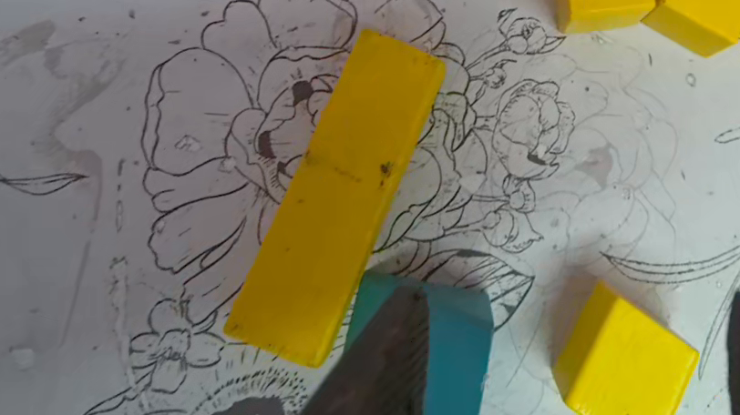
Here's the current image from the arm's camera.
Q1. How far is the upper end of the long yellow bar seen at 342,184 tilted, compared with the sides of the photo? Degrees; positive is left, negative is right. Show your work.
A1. Ends: upper 401,41; lower 271,355
Result: -22

